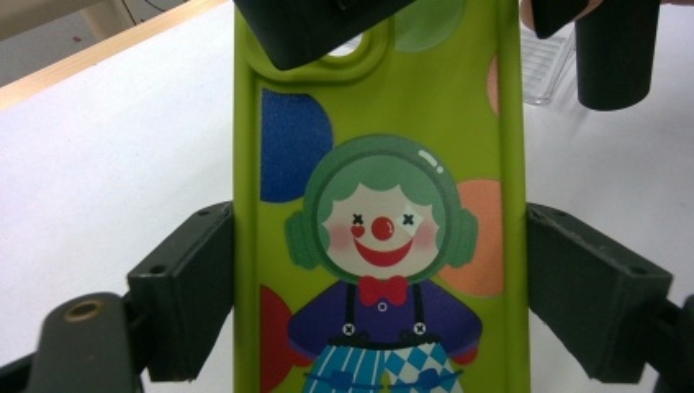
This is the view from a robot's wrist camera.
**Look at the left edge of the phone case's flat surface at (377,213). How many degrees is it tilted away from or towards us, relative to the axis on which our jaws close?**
0 degrees

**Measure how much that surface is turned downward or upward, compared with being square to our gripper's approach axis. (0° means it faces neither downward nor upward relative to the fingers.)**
Up by 19 degrees

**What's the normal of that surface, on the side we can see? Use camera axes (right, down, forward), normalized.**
[0.01, -0.03, -1.00]

